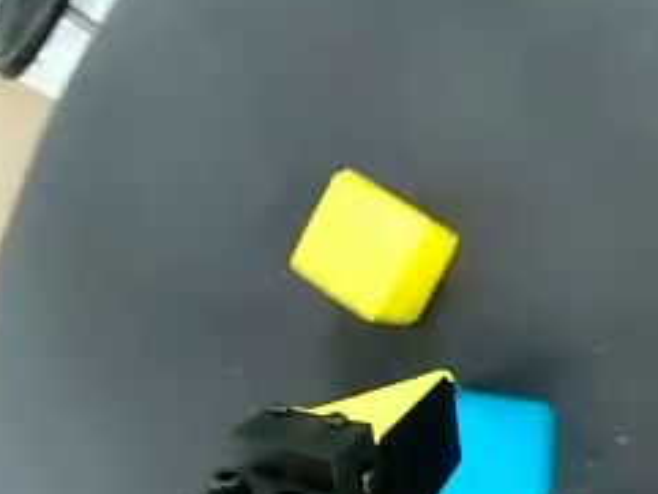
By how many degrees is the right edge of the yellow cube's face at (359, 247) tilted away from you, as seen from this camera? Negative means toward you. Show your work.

Normal (right, down, forward): (-0.47, -0.14, -0.87)
Result: -26

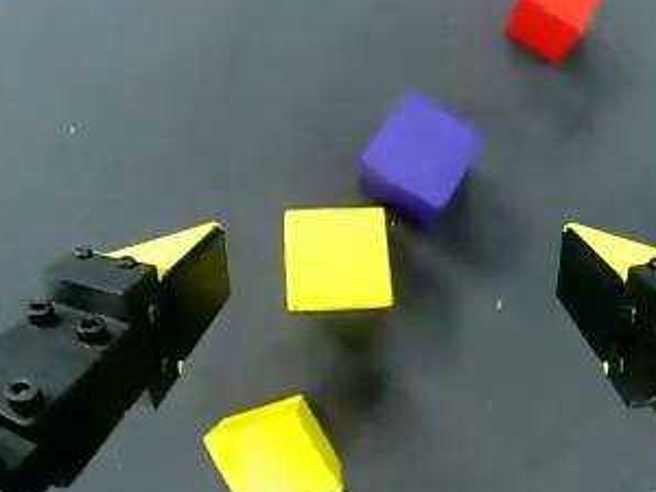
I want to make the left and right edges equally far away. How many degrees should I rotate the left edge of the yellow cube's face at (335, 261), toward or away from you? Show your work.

Normal (right, down, forward): (-0.05, -0.12, -0.99)
Result: turn it toward me by 2 deg

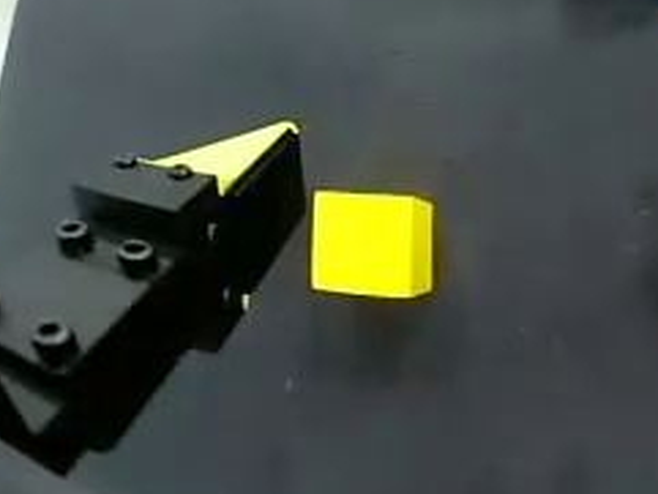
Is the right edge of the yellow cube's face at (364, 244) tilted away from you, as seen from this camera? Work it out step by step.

Normal (right, down, forward): (-0.36, 0.04, -0.93)
Result: no

